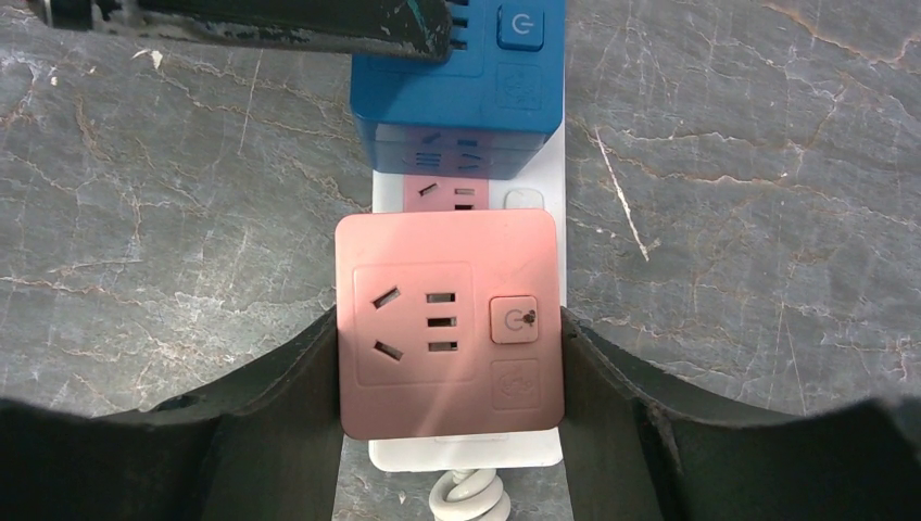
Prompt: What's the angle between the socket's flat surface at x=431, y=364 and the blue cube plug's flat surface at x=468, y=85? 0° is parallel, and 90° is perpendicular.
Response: 3°

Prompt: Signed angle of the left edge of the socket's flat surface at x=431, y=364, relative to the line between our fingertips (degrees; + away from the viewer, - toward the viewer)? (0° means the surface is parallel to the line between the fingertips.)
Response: -3

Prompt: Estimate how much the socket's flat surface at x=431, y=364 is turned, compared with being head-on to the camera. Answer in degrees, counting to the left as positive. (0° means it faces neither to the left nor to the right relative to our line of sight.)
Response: 0

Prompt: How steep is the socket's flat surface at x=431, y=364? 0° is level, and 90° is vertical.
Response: 4°

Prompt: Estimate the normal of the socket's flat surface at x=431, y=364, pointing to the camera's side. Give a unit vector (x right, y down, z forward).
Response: [0.06, -0.05, -1.00]

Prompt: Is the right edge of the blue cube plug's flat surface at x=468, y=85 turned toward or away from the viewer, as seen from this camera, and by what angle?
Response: 8° away from the viewer

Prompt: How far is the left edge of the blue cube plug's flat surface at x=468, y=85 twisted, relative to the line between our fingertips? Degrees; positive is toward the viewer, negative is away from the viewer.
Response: 6

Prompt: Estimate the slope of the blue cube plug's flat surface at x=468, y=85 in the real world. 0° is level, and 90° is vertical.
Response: 1°

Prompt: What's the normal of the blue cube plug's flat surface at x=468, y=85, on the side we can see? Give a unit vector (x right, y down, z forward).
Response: [0.11, -0.04, -0.99]

